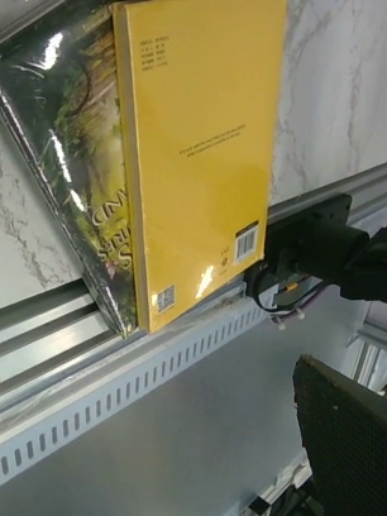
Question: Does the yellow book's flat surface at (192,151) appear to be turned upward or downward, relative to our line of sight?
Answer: downward

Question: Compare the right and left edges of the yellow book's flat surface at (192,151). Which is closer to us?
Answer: the left edge

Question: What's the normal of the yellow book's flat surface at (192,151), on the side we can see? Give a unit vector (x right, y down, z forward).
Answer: [0.75, 0.34, -0.57]

